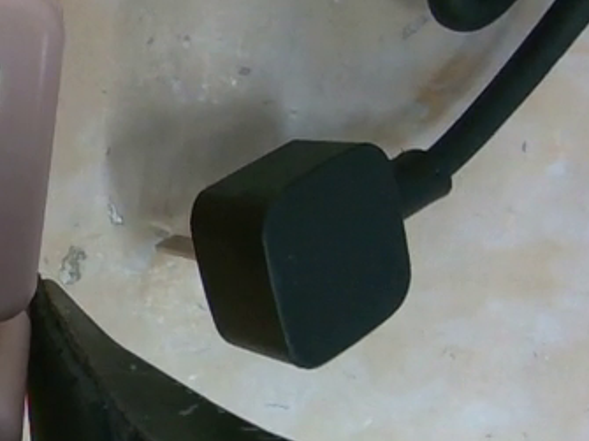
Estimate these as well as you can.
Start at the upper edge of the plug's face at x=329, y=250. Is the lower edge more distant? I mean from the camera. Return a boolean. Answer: true
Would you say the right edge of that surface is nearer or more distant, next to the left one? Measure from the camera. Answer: more distant
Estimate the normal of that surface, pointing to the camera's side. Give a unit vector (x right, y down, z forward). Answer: x=0.71, y=0.13, z=-0.69
